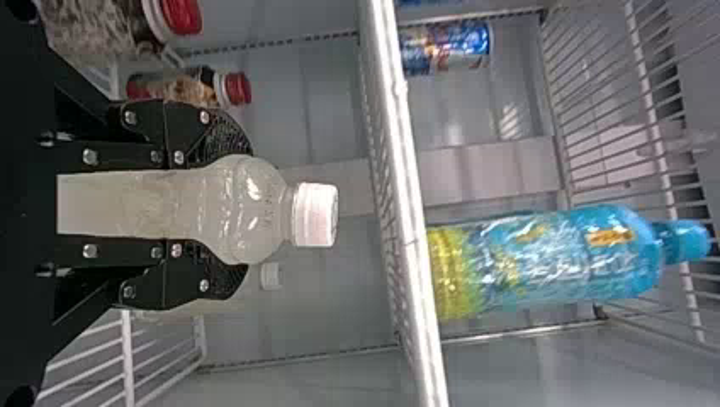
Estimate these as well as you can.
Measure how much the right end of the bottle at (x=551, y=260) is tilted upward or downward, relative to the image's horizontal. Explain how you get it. Ends: right (x=710, y=243); left (x=431, y=272)
Result: 6 degrees upward
